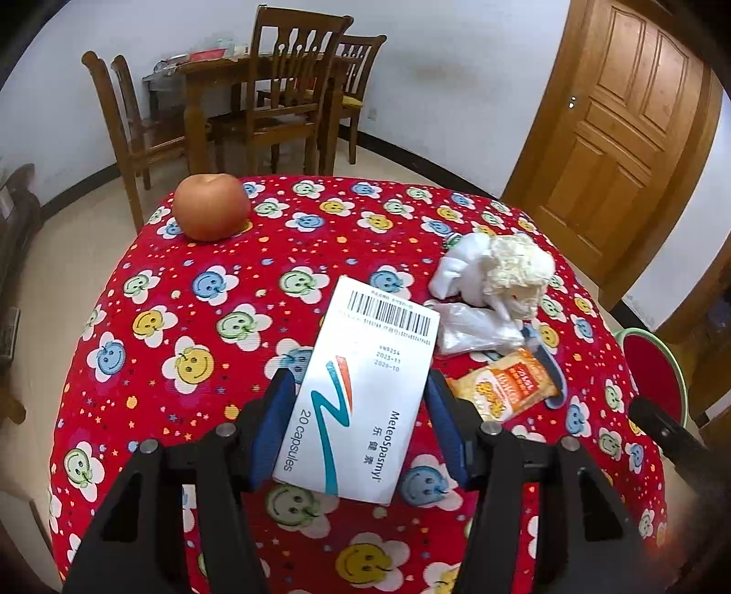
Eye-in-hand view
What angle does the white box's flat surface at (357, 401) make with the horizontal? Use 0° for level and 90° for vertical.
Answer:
23 degrees
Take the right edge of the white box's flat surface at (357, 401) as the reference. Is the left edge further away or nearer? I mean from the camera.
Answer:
nearer
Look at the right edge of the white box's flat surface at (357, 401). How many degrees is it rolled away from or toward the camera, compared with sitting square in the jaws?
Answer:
12 degrees away from the camera
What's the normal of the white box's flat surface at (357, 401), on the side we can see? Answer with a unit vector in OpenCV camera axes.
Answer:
[0.24, -0.32, -0.92]
